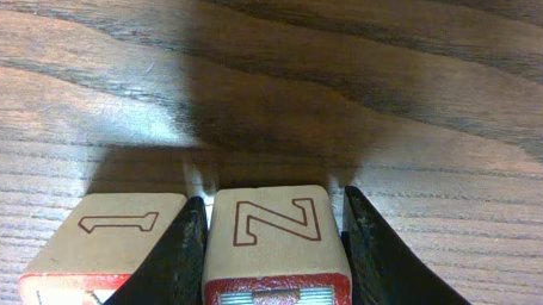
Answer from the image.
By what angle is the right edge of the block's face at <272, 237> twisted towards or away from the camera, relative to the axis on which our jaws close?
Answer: 2 degrees towards
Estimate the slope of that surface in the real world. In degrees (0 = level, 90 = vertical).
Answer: 86 degrees
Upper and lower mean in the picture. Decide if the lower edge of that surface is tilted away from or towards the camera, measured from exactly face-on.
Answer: Towards
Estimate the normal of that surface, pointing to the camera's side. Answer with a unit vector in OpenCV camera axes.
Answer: (-0.03, -0.86, -0.50)
